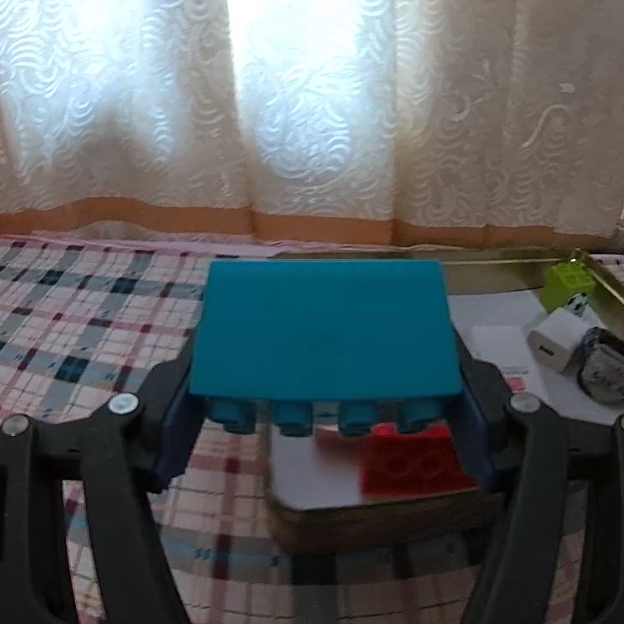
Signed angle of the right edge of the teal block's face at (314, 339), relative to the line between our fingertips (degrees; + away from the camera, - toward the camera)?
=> 0
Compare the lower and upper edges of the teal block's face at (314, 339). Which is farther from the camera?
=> upper
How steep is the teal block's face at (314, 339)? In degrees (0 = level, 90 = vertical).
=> 24°
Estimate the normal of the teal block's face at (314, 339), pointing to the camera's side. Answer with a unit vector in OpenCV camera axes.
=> [-0.01, -0.44, -0.90]
